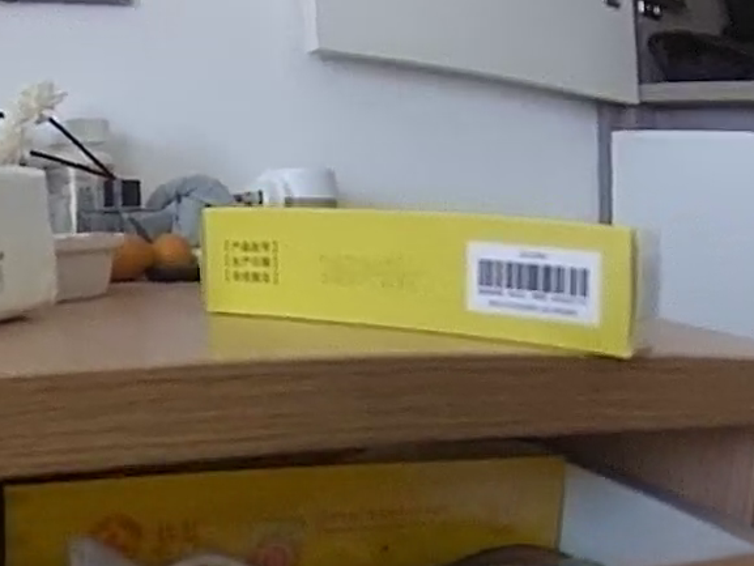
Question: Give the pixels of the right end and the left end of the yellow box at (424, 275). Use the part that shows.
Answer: (642, 306) and (204, 256)

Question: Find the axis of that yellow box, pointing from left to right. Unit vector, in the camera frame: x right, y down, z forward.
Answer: x=0.90, y=0.08, z=-0.43

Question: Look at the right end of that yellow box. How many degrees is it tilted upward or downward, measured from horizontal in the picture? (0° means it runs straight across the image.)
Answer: downward by 7 degrees

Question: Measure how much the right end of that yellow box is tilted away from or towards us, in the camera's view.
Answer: towards us by 24 degrees

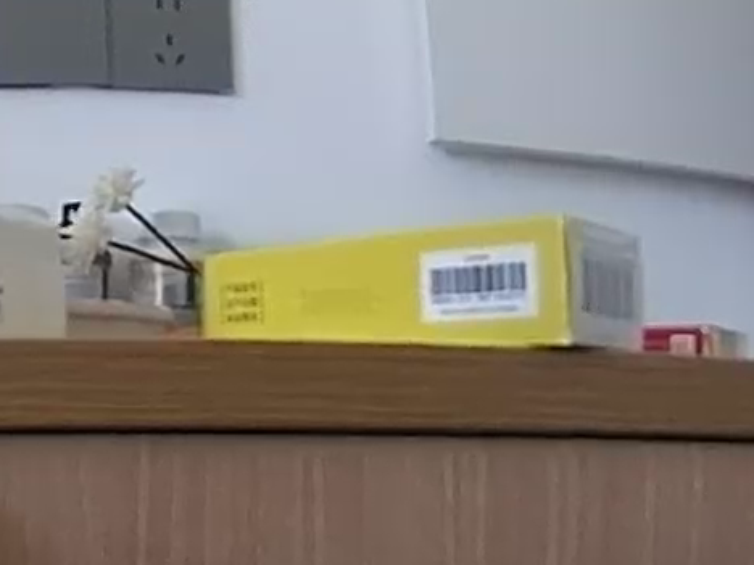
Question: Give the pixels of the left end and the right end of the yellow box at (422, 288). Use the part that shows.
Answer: (201, 298) and (642, 283)

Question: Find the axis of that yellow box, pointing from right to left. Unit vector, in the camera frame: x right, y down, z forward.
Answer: x=-0.79, y=0.05, z=0.61

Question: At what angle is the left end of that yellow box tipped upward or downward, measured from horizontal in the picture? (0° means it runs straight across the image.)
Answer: downward by 2 degrees

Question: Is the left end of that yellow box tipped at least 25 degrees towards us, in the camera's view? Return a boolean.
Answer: false

